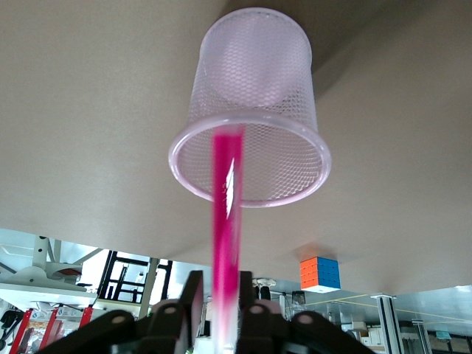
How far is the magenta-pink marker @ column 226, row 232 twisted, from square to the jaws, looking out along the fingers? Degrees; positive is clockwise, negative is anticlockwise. 3
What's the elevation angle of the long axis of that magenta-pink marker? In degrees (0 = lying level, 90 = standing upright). 46°.
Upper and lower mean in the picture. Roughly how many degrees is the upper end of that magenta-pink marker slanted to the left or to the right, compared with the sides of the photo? Right by 2°.
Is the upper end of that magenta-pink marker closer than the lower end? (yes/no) Yes.
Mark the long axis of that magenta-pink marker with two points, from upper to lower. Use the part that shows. column 229, row 125 and column 223, row 353
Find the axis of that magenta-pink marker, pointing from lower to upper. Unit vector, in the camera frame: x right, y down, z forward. (0.03, -0.97, -0.22)
